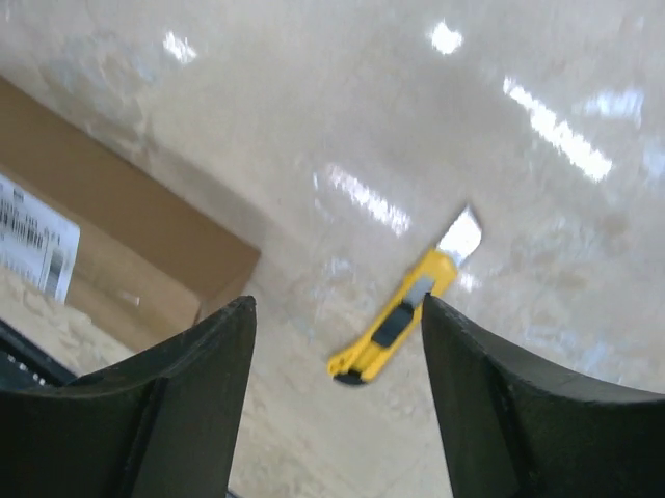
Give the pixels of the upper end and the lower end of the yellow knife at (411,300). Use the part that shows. (479,213) and (343,386)
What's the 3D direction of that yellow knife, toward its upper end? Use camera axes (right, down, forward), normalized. [0.50, -0.78, -0.38]
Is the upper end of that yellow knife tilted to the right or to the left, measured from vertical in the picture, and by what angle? 38 degrees to the right
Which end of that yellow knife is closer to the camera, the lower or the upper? the upper end
